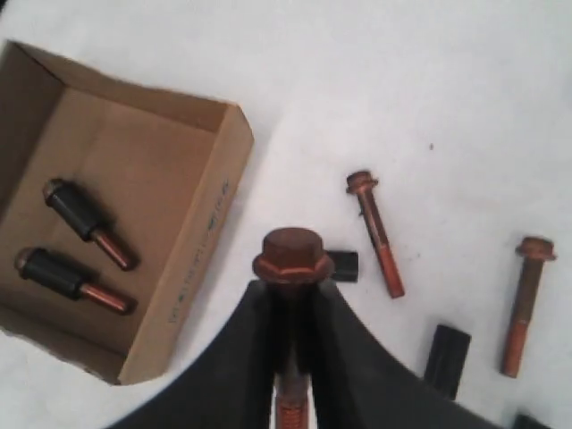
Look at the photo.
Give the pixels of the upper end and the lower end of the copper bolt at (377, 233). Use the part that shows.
(356, 172) and (398, 297)

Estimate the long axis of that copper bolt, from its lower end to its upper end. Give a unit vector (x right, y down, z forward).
(-0.26, -0.94, 0.22)

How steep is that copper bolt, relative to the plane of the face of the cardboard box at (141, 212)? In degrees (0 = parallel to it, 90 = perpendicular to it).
0 degrees

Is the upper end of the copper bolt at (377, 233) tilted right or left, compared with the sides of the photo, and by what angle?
left by 18 degrees

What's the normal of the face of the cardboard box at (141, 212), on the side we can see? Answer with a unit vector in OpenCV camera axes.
(-0.09, -0.21, -0.97)

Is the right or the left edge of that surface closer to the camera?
right

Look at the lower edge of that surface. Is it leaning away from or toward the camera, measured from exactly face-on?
toward

